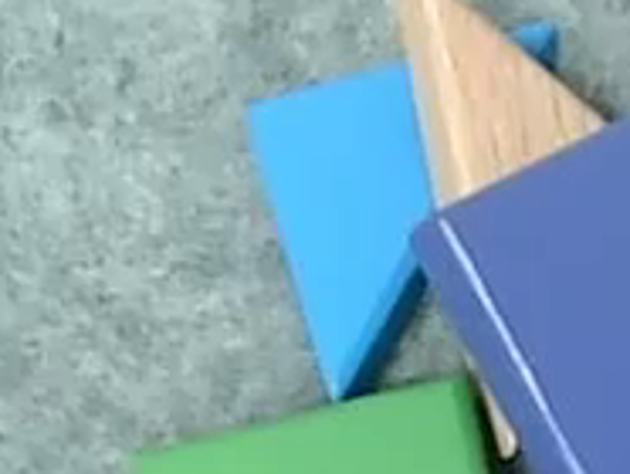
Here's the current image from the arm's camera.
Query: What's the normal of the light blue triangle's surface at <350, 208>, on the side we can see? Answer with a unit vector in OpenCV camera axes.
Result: [-0.24, -0.38, -0.89]
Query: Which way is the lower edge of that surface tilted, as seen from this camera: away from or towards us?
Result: towards us
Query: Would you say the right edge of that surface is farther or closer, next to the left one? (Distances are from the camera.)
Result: closer
